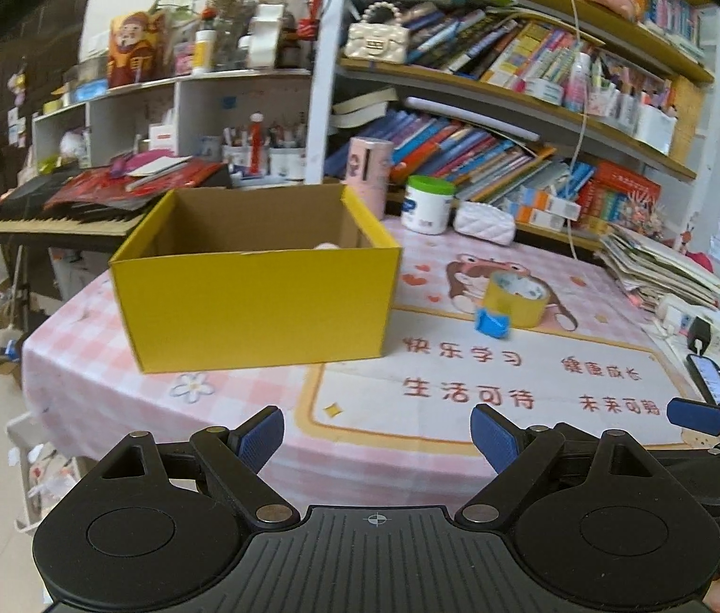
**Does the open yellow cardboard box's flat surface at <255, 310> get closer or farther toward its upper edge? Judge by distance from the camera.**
Closer

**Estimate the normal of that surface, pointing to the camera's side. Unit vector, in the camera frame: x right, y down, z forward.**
[0.23, 0.55, -0.80]

